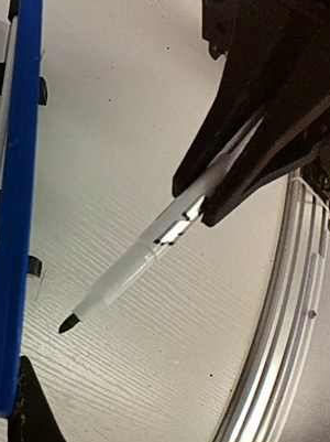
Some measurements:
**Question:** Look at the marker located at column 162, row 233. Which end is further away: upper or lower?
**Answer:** upper

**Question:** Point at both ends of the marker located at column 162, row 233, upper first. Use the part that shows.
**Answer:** column 254, row 122 and column 60, row 333

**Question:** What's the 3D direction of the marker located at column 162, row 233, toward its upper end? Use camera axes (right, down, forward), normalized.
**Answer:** x=0.64, y=-0.68, z=0.35

